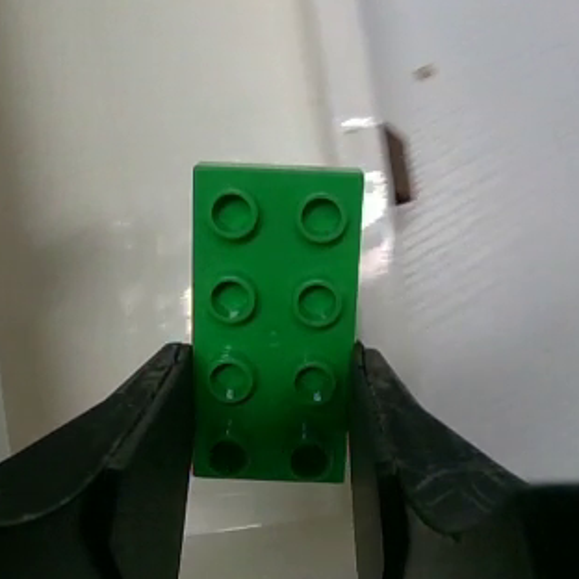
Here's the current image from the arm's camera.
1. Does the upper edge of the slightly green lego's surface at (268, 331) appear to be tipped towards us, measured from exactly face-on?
yes
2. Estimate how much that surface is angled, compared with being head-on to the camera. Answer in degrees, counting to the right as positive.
-3
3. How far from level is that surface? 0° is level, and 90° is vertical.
15 degrees
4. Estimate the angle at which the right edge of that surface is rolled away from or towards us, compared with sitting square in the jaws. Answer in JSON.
{"direction": "away", "degrees": 1}
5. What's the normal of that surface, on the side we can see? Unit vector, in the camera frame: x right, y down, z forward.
(-0.01, 0.18, -0.98)
